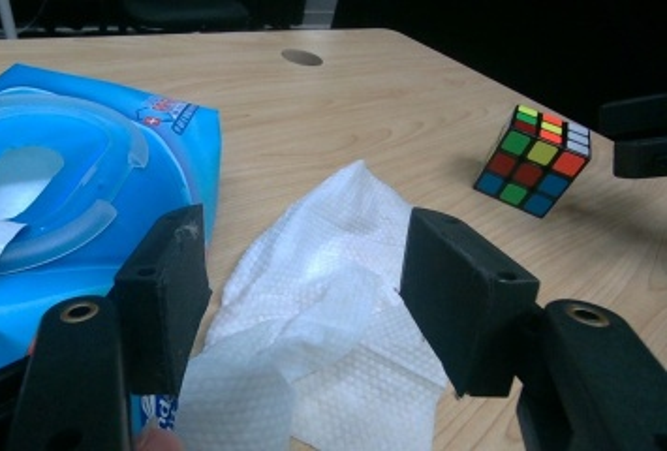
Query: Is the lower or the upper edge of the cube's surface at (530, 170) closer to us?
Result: Upper
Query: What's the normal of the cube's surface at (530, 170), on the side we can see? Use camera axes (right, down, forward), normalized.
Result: [-0.38, 0.52, -0.76]
